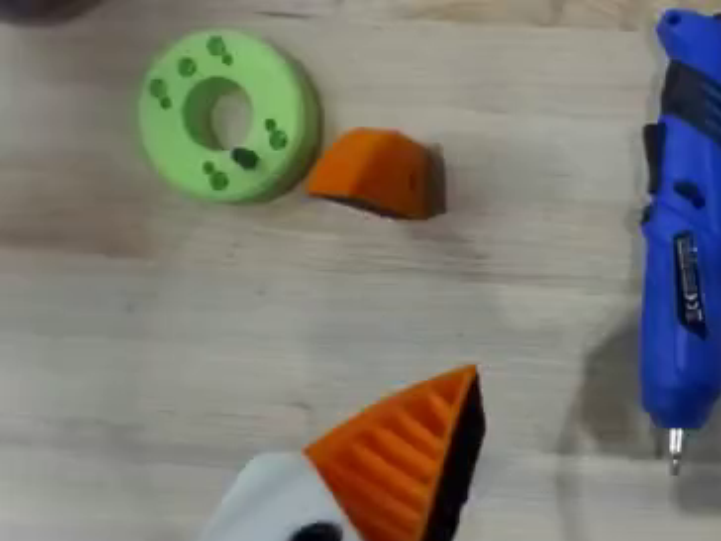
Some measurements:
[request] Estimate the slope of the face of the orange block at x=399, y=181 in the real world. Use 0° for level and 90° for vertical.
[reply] 90 degrees
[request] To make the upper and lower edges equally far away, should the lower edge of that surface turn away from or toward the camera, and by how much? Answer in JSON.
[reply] {"turn": "toward", "degrees": 1}
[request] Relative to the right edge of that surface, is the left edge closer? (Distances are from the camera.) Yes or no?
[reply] yes
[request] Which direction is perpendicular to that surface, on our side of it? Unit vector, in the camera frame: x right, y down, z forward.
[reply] x=0.91, y=0.03, z=-0.42
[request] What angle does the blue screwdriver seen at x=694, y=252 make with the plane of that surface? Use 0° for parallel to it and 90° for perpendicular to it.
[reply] 2 degrees
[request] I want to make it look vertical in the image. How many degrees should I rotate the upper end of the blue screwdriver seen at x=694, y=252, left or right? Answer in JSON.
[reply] {"turn": "left", "degrees": 5}
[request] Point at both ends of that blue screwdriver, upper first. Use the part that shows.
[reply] x=715, y=12 and x=675, y=472
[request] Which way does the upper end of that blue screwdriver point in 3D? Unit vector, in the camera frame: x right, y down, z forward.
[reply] x=0.09, y=-0.99, z=0.06
